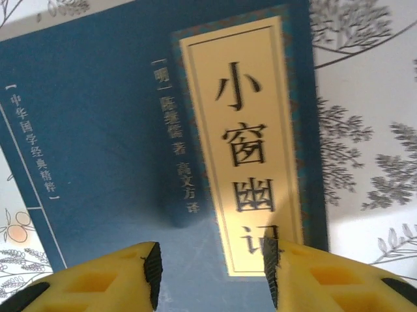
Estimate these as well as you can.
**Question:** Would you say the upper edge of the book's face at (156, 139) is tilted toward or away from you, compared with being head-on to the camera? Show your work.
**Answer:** Normal (right, down, forward): [-0.17, 0.27, -0.95]
Result: Toward

